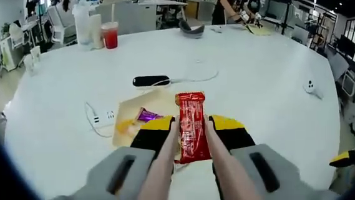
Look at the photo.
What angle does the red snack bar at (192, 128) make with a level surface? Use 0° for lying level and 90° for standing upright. 8°.
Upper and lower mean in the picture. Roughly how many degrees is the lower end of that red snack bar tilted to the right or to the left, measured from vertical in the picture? To the right by 4°.
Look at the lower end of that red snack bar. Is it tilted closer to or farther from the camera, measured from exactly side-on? Closer to the camera.
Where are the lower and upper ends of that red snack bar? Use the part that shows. (195, 162) and (189, 92)
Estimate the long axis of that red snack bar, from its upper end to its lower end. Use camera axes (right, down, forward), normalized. (-0.01, 0.82, -0.57)
